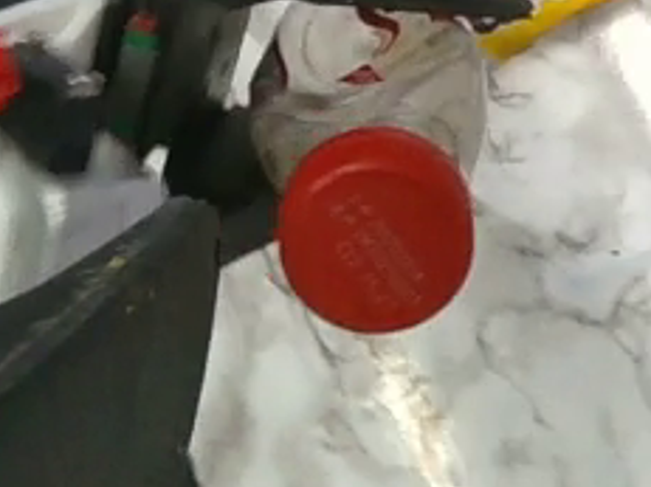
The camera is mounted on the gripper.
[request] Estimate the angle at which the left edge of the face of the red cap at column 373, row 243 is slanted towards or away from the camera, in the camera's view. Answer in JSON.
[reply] {"direction": "towards", "degrees": 4}
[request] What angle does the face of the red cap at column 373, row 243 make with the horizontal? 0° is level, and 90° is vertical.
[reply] 44 degrees
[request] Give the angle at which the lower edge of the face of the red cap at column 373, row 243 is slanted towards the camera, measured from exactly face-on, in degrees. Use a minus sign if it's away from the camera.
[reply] -23
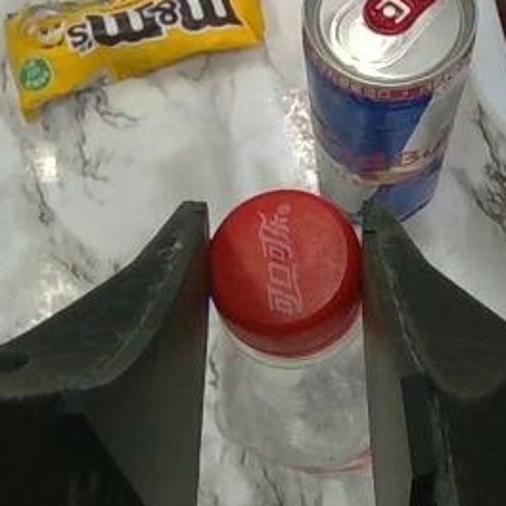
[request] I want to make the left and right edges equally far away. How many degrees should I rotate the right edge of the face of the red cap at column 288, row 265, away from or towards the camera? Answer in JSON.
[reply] {"turn": "away", "degrees": 6}
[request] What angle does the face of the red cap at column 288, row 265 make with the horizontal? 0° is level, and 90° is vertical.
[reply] 5 degrees
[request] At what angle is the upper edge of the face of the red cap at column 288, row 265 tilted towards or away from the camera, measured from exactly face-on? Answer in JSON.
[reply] {"direction": "away", "degrees": 20}
